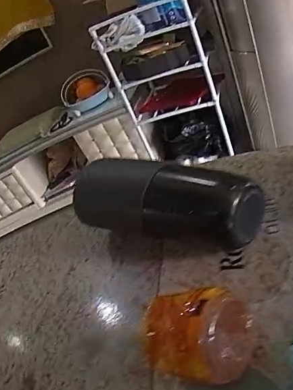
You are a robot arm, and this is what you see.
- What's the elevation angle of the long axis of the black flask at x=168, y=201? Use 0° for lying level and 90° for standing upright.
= 6°
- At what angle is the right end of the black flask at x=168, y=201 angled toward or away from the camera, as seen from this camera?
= toward the camera by 35°
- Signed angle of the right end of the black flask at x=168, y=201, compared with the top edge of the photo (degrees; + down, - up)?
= 8
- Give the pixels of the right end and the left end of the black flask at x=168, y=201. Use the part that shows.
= x=263, y=219 and x=71, y=192
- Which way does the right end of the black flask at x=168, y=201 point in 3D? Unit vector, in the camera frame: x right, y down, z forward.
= (0.80, 0.13, -0.58)
